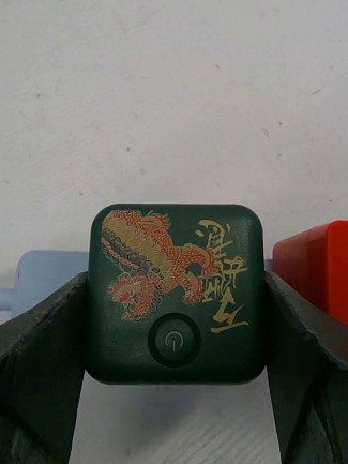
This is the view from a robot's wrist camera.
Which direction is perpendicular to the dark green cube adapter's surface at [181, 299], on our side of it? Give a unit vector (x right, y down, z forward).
(-0.05, -0.22, -0.97)
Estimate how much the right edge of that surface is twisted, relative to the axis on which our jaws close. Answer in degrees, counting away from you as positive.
0
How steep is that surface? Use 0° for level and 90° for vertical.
13°
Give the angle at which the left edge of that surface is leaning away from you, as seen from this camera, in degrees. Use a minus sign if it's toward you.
2
